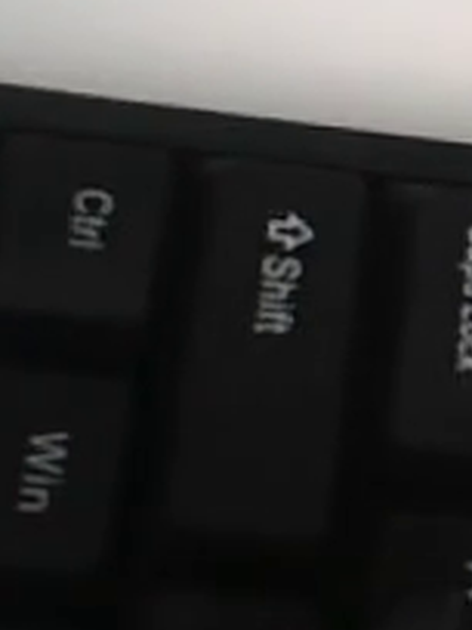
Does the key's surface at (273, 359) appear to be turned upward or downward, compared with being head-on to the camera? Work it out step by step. Normal (right, down, forward): [-0.02, -0.40, -0.92]
Result: Up.
